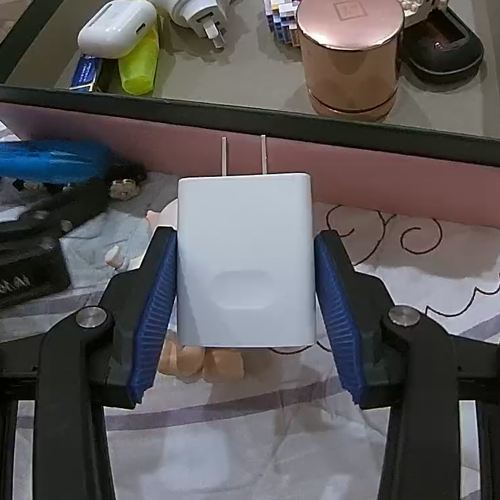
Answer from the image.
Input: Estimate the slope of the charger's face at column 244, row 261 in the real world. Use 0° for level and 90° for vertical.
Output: 16 degrees
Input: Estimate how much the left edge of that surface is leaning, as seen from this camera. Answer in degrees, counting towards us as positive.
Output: -6
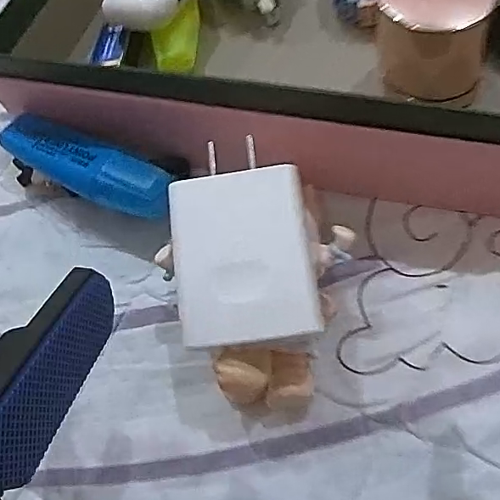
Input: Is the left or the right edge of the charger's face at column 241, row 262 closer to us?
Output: right
